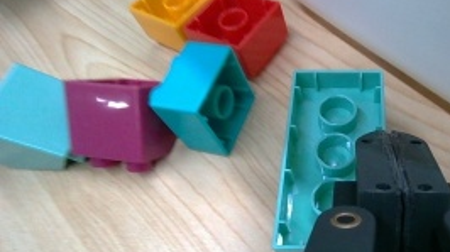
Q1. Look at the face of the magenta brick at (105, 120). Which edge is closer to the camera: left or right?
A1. The right edge

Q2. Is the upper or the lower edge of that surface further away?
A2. The lower edge

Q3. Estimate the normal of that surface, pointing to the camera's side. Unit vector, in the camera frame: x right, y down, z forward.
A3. [-0.44, 0.16, -0.88]

